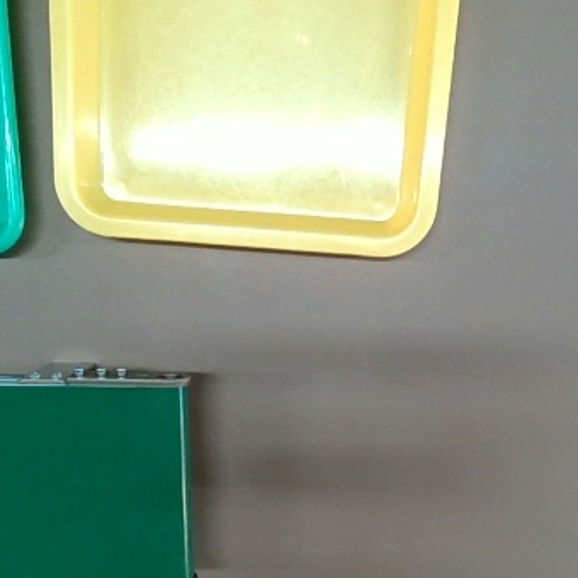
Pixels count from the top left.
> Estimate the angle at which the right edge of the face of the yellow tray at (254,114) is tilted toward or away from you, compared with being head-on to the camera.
6° toward
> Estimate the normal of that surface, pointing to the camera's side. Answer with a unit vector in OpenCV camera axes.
(-0.05, 0.08, -0.99)
